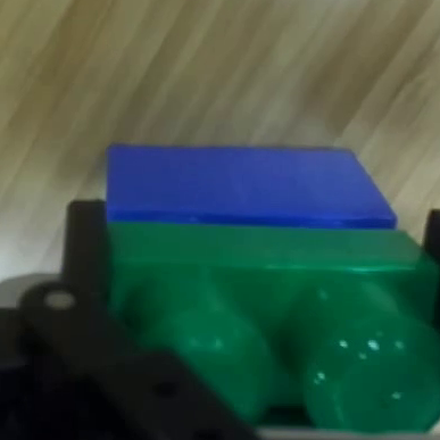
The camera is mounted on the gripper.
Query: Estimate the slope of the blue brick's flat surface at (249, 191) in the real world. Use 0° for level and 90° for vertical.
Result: 86°
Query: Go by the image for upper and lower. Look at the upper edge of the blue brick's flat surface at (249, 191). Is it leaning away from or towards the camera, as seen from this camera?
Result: Away
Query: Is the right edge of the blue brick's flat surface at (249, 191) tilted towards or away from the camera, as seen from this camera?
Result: Away
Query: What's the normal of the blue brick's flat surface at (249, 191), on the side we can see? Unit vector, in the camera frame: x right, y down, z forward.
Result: (0.10, -0.92, -0.38)
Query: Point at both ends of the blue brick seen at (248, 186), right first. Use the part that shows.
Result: (397, 188) and (107, 183)
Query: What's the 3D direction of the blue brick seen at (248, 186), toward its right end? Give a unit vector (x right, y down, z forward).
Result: (0.97, 0.01, 0.23)
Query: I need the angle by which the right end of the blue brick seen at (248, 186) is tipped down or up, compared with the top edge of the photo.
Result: 1° down
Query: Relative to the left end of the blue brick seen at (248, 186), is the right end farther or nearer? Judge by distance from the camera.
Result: Farther
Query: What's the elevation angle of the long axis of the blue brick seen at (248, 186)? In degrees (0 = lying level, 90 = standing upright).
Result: 4°
